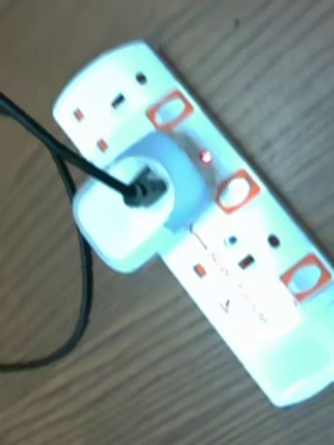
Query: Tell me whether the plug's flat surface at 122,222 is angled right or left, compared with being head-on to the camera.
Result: Left.
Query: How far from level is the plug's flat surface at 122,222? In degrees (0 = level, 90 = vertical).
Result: 1°.
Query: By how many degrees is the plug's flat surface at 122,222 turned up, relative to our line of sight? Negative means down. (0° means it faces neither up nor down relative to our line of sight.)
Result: -5
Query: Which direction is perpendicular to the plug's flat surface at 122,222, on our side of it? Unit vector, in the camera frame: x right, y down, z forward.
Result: x=-0.36, y=0.07, z=-0.93
